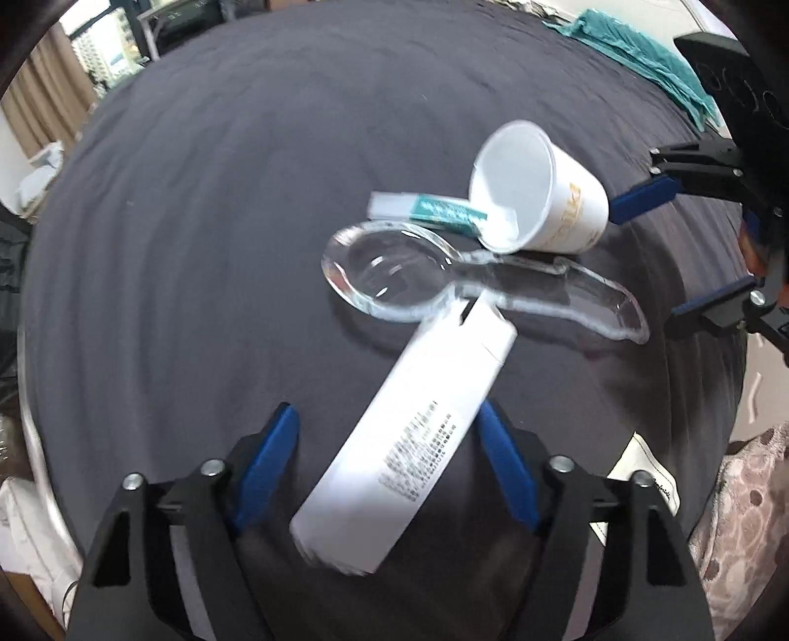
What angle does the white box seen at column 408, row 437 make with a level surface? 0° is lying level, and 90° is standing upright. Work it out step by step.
Ends: upper column 489, row 297; lower column 316, row 566
Axis, lower to upper (right, down, forward): x=0.54, y=-0.76, z=0.36
Up: x=0.05, y=-0.38, z=-0.93
Result: 1 deg.
